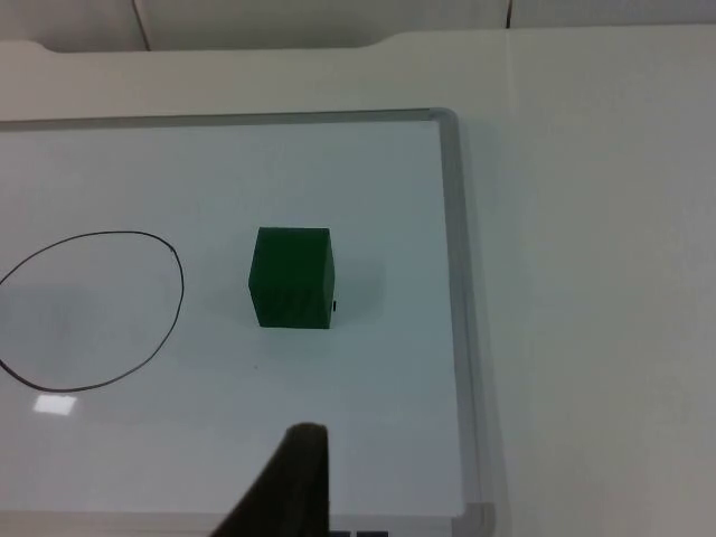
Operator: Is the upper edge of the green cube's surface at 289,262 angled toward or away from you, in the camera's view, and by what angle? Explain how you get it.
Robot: Normal (right, down, forward): (-0.06, -0.64, -0.77)
Result: 41 deg away from me
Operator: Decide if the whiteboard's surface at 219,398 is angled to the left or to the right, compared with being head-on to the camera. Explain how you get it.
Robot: Normal (right, down, forward): (-0.07, -0.66, -0.75)
Result: to the left
